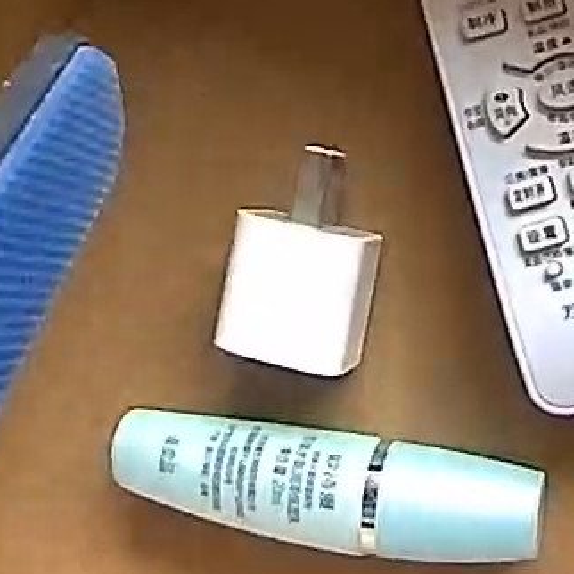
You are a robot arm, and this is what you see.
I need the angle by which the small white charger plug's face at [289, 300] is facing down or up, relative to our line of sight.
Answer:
down by 4 degrees
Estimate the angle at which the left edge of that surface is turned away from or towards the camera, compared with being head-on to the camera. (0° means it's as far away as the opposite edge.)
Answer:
away from the camera by 15 degrees
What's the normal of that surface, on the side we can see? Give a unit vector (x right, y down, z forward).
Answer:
(-0.27, 0.06, -0.96)
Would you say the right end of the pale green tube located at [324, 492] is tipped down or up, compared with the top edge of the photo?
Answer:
down
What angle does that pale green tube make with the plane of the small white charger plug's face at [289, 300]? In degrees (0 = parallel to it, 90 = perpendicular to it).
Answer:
2 degrees
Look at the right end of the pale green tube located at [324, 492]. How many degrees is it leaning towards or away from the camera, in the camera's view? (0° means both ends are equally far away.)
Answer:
towards the camera by 14 degrees
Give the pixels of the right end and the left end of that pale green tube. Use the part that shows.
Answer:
[543, 521] and [110, 444]
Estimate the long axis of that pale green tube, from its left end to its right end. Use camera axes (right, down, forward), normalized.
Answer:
(0.95, 0.14, -0.29)
